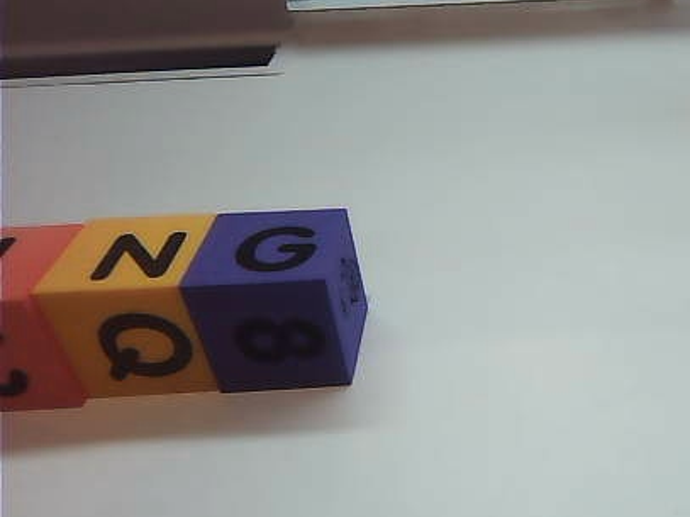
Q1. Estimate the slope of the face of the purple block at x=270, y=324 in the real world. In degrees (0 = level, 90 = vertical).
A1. 89 degrees

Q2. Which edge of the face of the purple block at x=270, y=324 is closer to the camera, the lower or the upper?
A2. upper

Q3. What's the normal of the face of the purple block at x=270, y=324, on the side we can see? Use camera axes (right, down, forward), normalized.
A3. x=-0.06, y=0.53, z=-0.85

